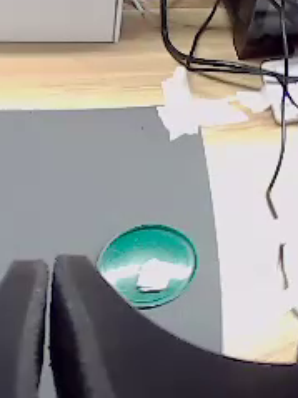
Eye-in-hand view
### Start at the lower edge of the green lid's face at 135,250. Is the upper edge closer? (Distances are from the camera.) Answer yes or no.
no

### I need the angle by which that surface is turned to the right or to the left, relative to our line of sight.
6° right

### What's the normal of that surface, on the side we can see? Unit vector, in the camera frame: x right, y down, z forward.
[0.11, -0.46, -0.88]

